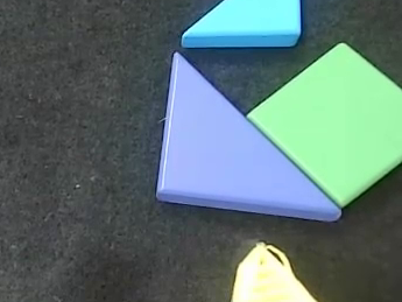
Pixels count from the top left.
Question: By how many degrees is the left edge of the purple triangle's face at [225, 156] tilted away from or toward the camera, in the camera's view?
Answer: 8 deg toward

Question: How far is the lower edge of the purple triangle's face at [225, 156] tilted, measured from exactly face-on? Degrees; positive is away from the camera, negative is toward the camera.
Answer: -20

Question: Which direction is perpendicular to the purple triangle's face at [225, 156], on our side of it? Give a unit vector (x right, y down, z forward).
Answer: x=0.09, y=-0.35, z=-0.93

